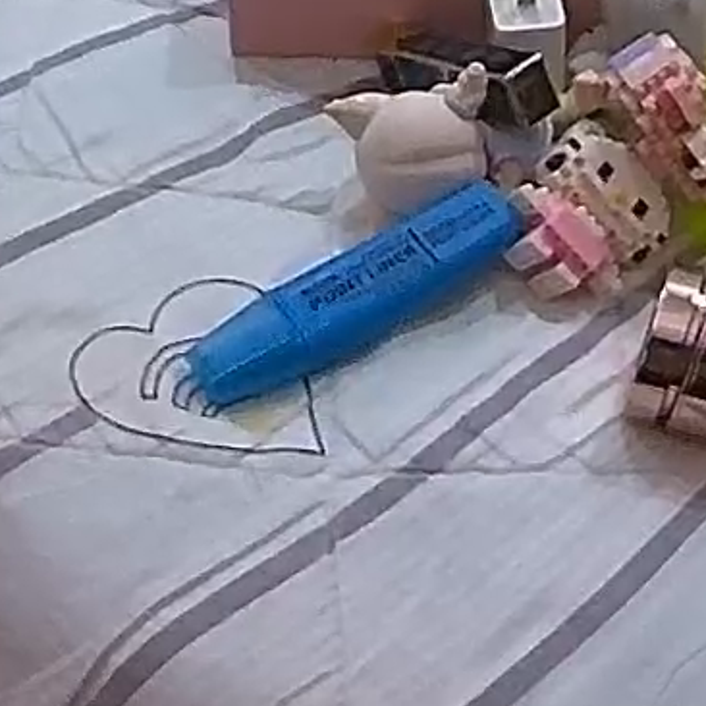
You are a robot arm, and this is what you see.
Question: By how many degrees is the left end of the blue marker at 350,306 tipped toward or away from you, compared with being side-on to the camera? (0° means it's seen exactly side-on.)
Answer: 18 deg toward

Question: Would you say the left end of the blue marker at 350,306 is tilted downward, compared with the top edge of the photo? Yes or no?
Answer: Yes

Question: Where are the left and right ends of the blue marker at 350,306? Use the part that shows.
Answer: 174,396 and 522,208

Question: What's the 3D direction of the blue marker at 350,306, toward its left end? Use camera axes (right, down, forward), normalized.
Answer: [-0.83, 0.49, -0.28]

